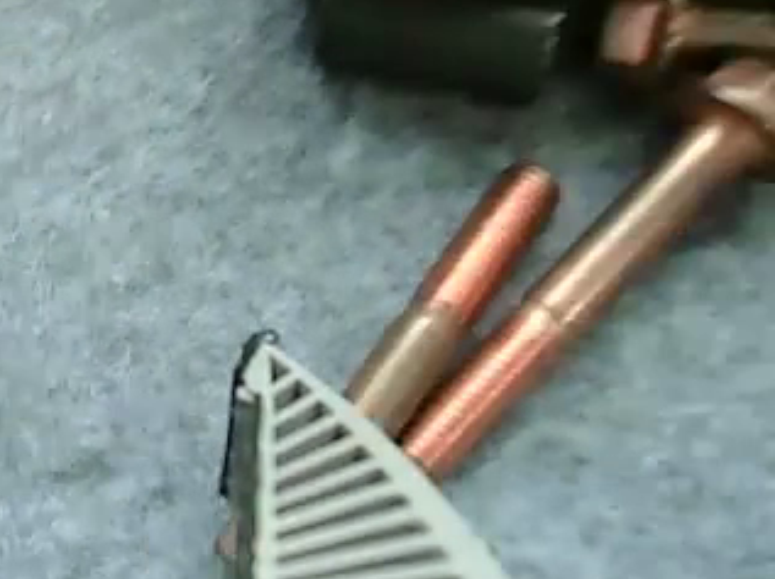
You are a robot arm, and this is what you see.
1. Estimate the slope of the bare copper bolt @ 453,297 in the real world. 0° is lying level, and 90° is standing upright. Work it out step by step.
Ends: upper 543,169; lower 367,419
Axis, lower to upper (right, down, forward): [0.53, -0.79, 0.30]
Up: [0.07, -0.20, -0.98]
Result: 6 deg
